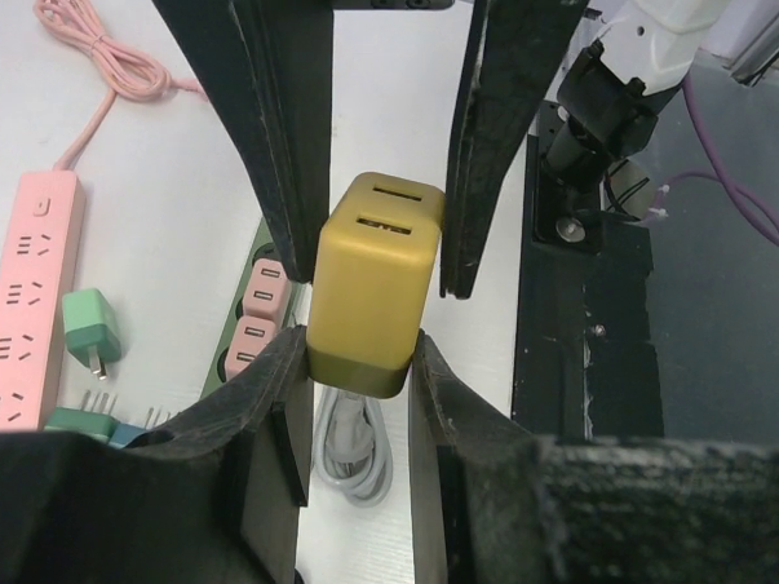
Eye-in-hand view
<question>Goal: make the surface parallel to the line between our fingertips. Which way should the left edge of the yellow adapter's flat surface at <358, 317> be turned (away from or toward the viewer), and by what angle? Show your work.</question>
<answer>Normal (right, down, forward): (-0.18, 0.52, -0.83)
Line between the fingertips: (1.00, 0.01, 0.01)
Result: turn it 11 degrees toward the viewer</answer>
